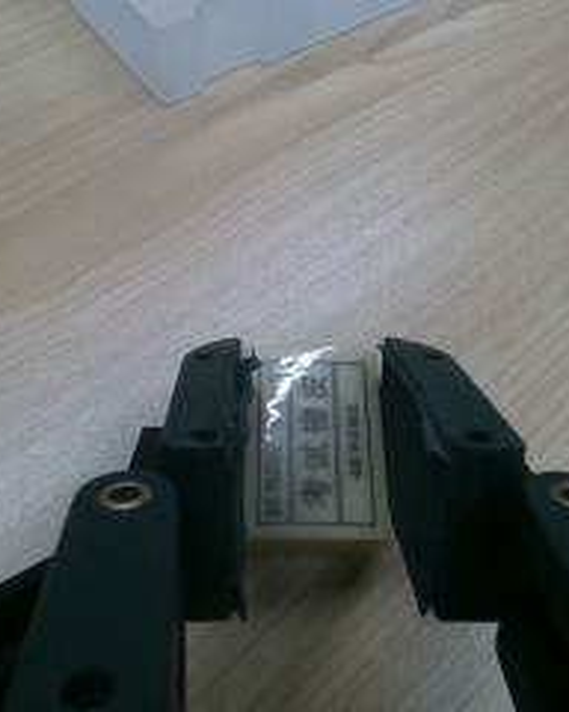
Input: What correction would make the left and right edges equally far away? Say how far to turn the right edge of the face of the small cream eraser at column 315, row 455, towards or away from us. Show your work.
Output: Normal (right, down, forward): [0.08, -0.52, -0.85]
Result: turn it towards us by 8 deg
